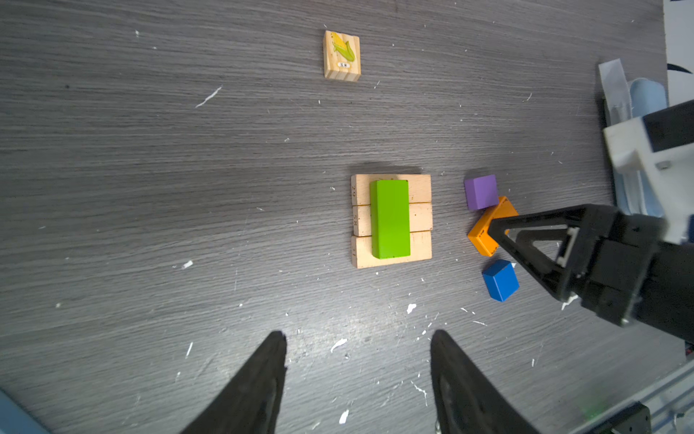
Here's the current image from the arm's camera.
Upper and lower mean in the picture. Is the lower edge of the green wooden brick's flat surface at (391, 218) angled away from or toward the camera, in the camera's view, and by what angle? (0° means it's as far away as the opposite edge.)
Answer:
Away by 2°.
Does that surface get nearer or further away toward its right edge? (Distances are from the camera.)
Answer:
Further away.
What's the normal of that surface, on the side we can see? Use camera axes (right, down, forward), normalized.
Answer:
x=0.29, y=0.03, z=-0.96
